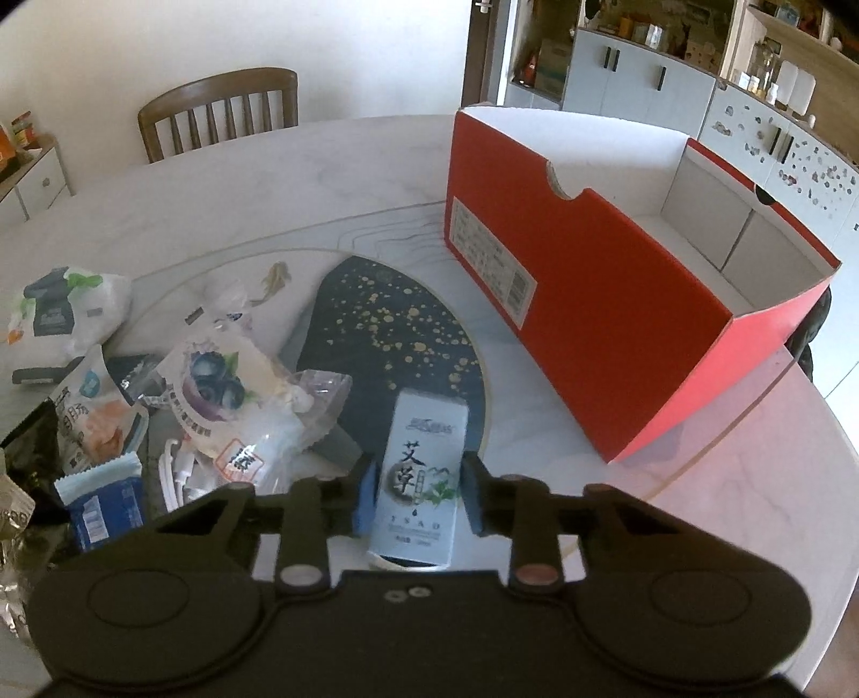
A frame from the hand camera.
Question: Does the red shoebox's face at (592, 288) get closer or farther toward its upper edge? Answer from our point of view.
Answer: closer

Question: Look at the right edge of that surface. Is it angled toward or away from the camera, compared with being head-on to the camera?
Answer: toward

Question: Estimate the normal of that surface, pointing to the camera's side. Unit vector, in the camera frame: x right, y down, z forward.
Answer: [-0.91, 0.25, -0.33]

